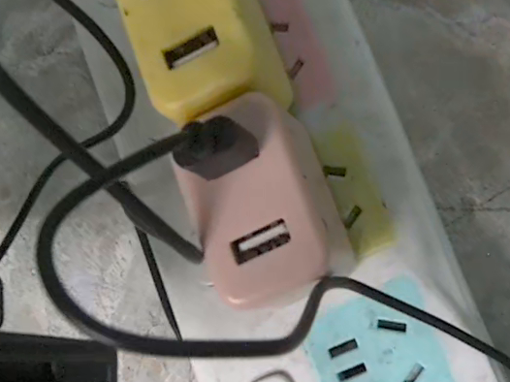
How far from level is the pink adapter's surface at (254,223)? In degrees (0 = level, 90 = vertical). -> 5 deg
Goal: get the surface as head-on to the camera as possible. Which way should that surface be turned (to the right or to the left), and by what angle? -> Turn it right by 8 deg
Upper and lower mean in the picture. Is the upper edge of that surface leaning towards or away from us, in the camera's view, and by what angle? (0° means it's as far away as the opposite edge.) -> Away by 1 deg
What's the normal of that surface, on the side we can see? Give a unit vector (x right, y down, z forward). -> x=-0.13, y=-0.07, z=-0.99
